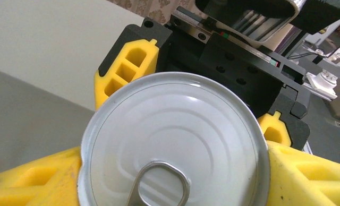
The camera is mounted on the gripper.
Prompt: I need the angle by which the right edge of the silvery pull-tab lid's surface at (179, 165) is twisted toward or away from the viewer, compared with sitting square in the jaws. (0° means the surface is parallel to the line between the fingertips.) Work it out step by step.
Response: Normal (right, down, forward): [0.01, -0.09, -1.00]
Line between the fingertips: [1.00, -0.01, -0.02]
Result: 2 deg away.

